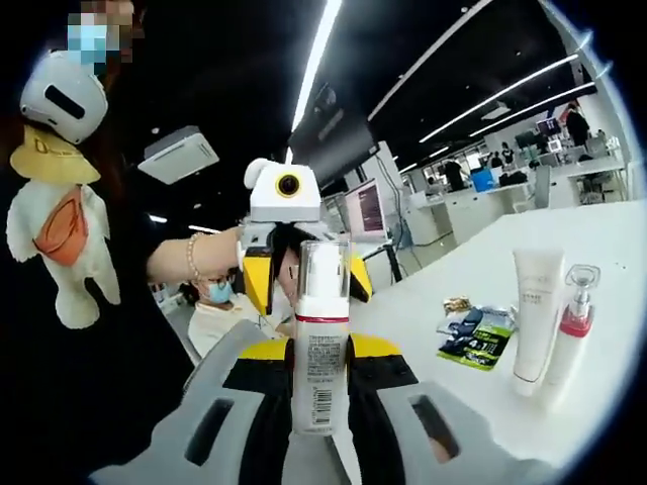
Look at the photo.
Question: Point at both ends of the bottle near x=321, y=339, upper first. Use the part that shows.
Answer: x=324, y=241 and x=317, y=435

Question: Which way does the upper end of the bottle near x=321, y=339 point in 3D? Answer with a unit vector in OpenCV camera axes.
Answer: [0.03, -0.99, 0.10]

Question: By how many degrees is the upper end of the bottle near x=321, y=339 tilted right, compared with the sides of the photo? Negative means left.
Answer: 2

